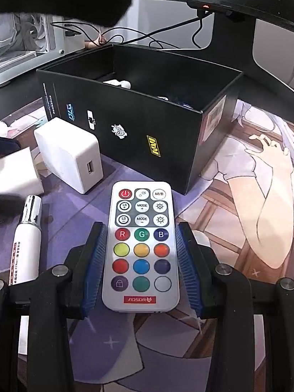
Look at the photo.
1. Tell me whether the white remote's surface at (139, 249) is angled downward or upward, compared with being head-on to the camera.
up
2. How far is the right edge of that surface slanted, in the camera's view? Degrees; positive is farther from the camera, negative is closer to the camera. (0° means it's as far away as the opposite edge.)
-2
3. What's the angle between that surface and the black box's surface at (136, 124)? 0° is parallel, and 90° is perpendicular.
86°
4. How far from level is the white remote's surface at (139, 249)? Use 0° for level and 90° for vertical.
3°
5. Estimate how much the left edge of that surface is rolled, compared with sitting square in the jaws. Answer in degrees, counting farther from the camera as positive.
2
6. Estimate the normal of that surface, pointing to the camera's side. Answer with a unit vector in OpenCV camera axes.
[0.00, -0.60, -0.80]
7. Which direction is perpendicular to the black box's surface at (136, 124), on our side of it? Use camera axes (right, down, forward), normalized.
[-0.56, 0.63, -0.54]
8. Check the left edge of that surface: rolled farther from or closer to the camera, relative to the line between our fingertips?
farther
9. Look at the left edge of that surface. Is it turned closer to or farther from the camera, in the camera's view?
farther
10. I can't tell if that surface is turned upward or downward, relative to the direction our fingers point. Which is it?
down
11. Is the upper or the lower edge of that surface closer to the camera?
upper
